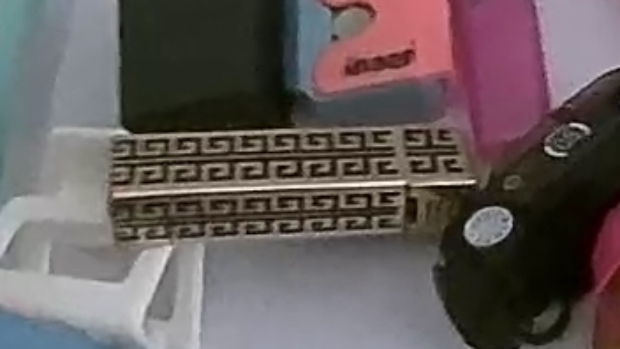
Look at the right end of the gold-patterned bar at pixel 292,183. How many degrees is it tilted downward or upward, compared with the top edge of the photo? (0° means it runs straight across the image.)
1° up
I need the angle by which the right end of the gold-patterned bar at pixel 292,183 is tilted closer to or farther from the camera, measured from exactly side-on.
1° farther
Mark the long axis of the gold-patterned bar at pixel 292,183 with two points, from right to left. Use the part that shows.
478,179 and 108,188
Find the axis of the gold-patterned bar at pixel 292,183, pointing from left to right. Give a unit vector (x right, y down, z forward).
[1.00, -0.02, 0.04]
